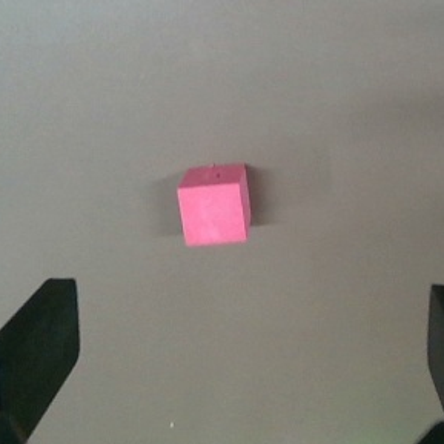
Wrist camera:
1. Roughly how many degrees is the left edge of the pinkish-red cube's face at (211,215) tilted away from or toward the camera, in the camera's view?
Away by 10°.
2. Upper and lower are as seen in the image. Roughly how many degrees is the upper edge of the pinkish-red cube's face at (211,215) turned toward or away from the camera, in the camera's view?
Toward by 22°.
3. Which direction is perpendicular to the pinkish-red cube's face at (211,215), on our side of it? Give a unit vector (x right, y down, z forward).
(-0.14, 0.39, -0.91)
